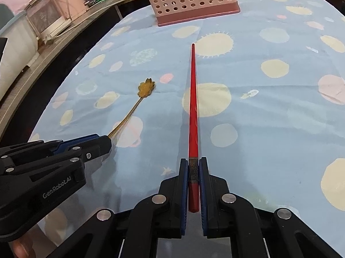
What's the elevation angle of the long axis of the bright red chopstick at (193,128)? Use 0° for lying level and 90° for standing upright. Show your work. Ends: upper (193,43); lower (193,212)
Axis, lower to upper (right, down, forward): (0.08, -0.77, 0.64)
Up: (-0.33, -0.53, -0.78)
Result: 6°
